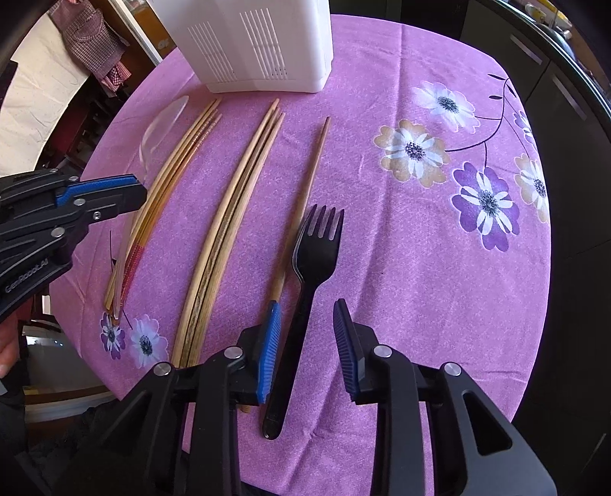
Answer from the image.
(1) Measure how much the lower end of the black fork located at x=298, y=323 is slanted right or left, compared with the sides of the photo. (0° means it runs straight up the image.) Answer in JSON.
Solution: {"direction": "left", "degrees": 14}
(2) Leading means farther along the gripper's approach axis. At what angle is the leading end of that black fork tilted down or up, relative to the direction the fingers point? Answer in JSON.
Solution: {"direction": "up", "degrees": 69}
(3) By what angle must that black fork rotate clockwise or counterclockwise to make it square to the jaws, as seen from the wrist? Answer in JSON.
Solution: {"turn": "counterclockwise", "degrees": 14}
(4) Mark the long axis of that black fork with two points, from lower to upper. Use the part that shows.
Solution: x=269, y=439 and x=326, y=205
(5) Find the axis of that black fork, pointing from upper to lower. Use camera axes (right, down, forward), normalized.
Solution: [-0.23, 0.97, -0.12]
